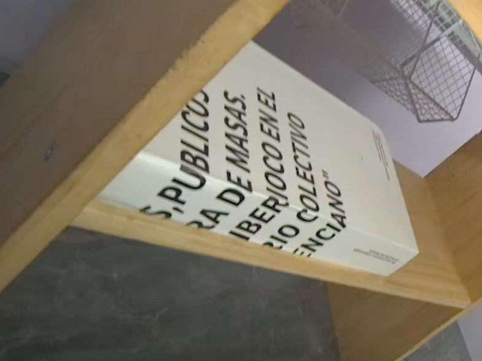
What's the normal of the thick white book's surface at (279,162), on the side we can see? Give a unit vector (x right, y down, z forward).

x=0.55, y=-0.55, z=-0.62

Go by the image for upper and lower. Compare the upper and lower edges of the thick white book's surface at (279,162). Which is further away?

Upper

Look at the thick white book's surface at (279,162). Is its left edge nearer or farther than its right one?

Nearer

